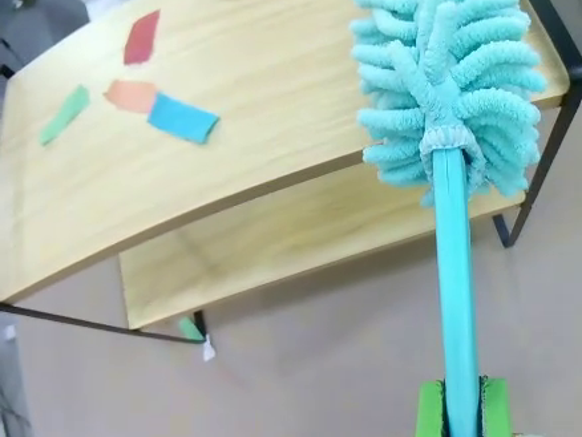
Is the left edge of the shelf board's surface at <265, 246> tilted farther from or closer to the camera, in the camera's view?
farther
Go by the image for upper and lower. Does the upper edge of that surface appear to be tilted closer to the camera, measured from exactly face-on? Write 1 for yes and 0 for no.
0
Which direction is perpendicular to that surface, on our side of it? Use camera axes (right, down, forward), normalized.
(-0.32, -0.30, -0.90)
